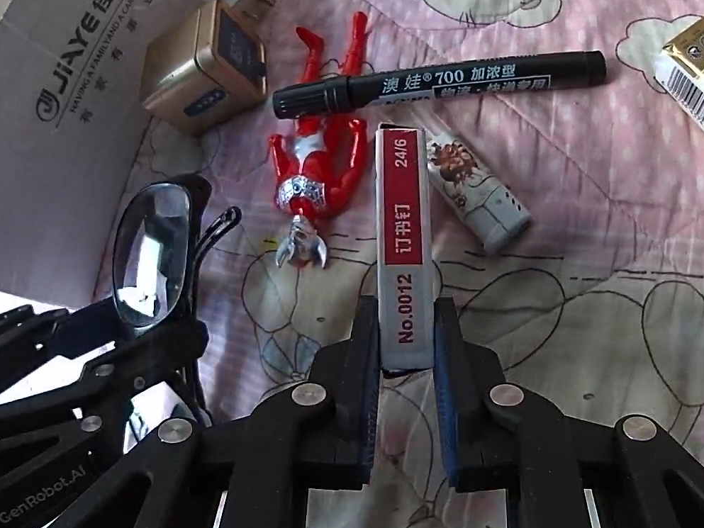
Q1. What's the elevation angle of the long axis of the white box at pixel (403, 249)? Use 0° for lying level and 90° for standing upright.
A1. 1 degree

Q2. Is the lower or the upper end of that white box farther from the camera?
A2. the upper end

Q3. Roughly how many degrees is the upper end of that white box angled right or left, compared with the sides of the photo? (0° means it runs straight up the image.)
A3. 1 degree left

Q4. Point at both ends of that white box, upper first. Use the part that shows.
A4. (401, 126) and (406, 372)

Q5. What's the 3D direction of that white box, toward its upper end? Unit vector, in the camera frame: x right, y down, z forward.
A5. (0.01, -0.98, 0.18)

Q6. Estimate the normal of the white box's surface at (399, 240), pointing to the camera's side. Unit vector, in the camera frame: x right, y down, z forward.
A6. (-0.01, -0.18, -0.98)

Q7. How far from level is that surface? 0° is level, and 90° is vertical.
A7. 25 degrees

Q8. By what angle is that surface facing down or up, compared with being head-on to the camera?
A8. 14 degrees up

